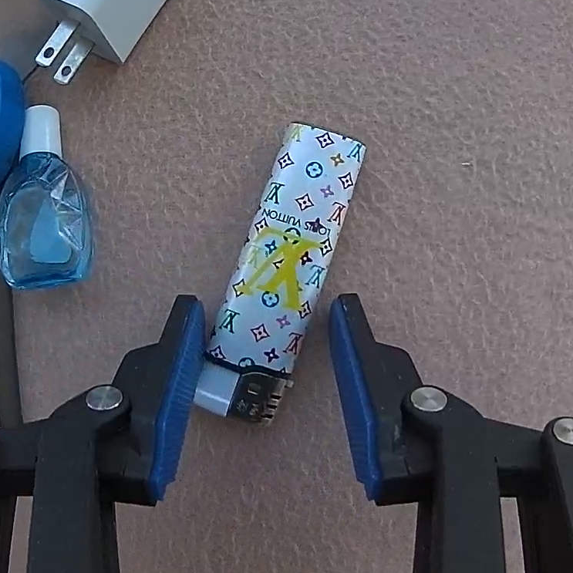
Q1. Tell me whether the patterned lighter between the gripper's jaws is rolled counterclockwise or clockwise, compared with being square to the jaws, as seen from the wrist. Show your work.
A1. Ends: upper <327, 130>; lower <229, 418>
Axis, lower to upper (right, down, forward): (0.32, -0.94, 0.09)
Fingers: (-0.04, -0.46, 0.89)
Result: Clockwise.

